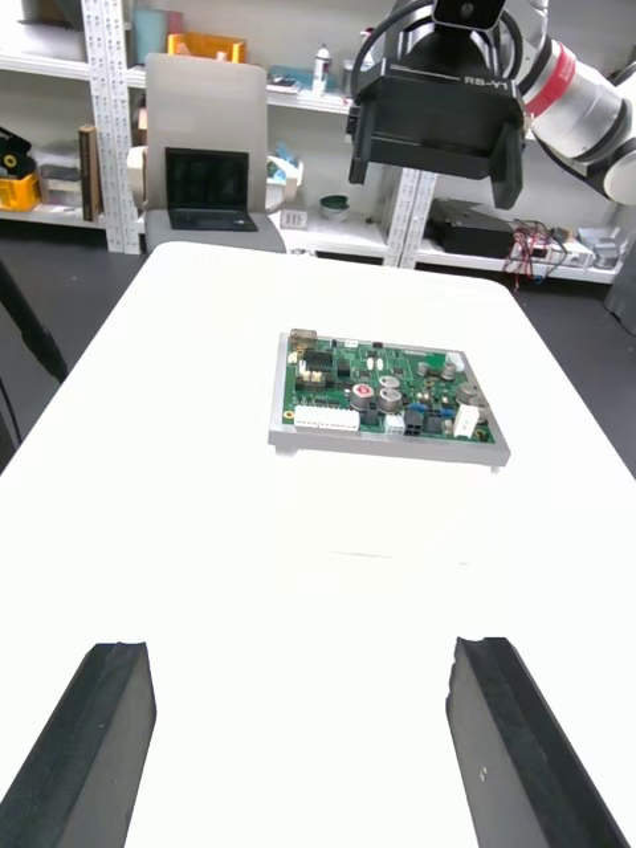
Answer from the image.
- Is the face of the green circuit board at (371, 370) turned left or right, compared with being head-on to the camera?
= right
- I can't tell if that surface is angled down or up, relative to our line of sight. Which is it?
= up
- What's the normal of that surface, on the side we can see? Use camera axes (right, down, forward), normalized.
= [0.14, -0.78, -0.61]
